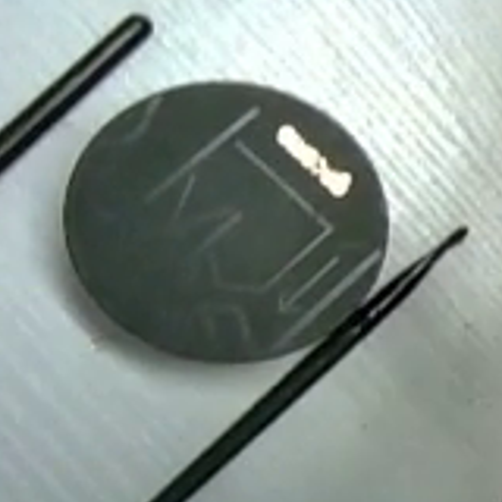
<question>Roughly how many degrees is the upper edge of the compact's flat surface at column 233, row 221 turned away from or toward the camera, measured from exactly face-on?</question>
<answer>6° away</answer>
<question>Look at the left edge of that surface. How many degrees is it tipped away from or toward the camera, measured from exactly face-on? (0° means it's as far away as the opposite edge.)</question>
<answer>1° away</answer>
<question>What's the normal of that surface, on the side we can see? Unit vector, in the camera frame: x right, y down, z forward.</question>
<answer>(-0.01, -0.09, -1.00)</answer>
